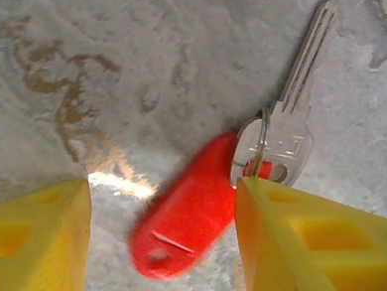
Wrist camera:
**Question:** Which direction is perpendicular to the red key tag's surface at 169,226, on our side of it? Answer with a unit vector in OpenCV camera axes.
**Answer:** (0.22, 0.43, -0.88)

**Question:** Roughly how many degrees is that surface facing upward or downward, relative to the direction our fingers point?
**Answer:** Up by 13°

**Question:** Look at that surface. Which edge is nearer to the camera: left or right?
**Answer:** Left

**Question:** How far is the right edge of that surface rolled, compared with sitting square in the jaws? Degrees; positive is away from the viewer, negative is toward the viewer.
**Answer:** 8

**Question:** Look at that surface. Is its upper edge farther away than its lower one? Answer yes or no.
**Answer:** No

